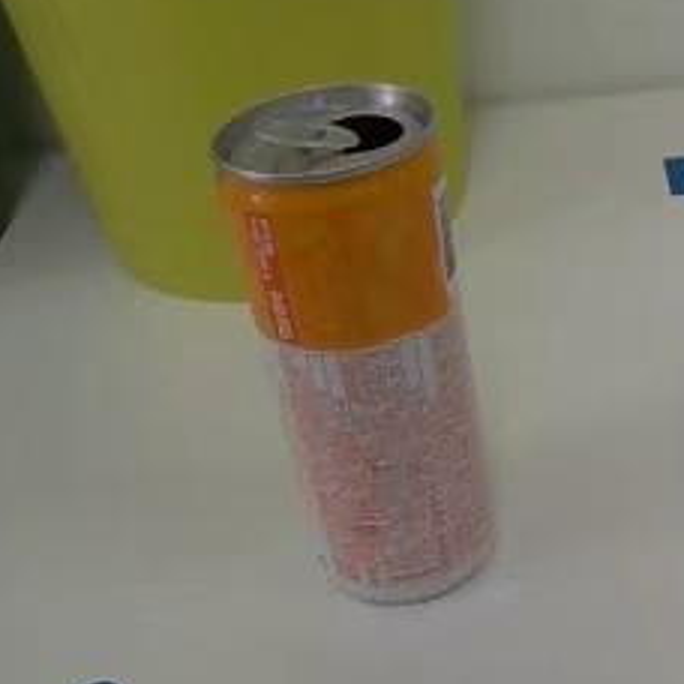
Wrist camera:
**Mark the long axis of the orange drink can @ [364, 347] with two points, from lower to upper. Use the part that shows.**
[424, 598] and [303, 90]

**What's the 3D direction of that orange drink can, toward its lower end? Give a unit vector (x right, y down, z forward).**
(0.20, 0.83, 0.52)

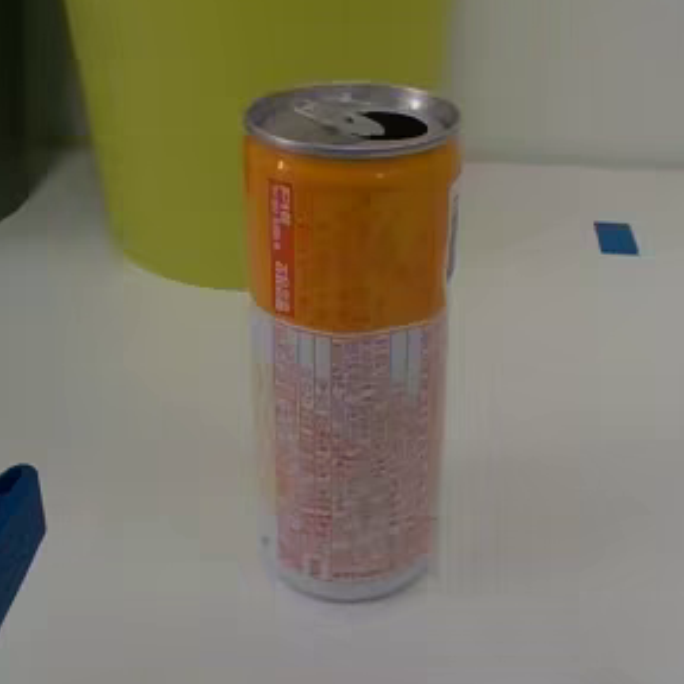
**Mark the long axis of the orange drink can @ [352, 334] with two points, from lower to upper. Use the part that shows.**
[346, 600] and [358, 83]

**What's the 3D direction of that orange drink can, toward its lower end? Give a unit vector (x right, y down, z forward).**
(-0.01, 0.84, 0.54)

